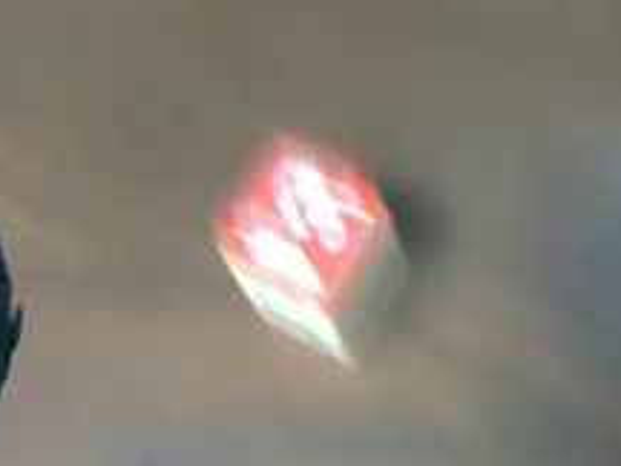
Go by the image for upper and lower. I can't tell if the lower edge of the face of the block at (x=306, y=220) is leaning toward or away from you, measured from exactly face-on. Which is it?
Toward.
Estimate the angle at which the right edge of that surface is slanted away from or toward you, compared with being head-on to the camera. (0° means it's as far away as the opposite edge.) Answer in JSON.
{"direction": "toward", "degrees": 17}
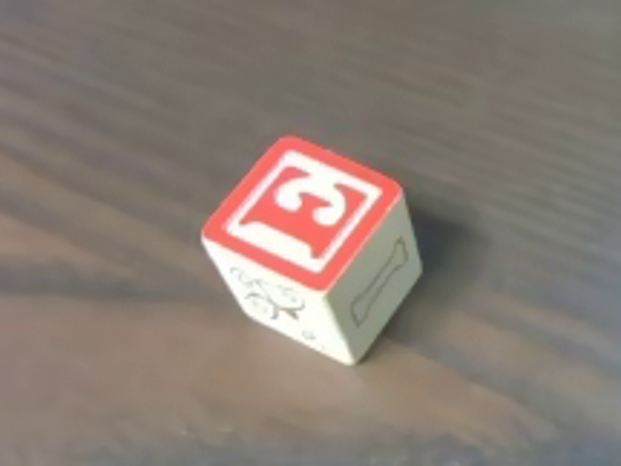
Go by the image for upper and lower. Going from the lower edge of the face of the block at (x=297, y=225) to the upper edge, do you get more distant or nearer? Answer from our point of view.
More distant.
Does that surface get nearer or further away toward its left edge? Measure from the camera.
Further away.
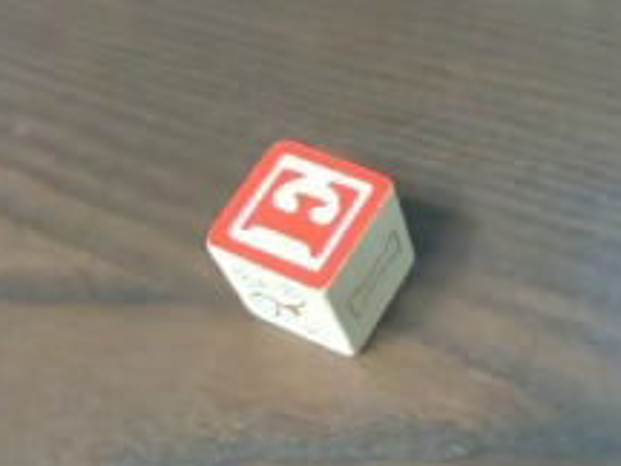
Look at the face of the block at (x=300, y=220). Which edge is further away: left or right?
The left edge.
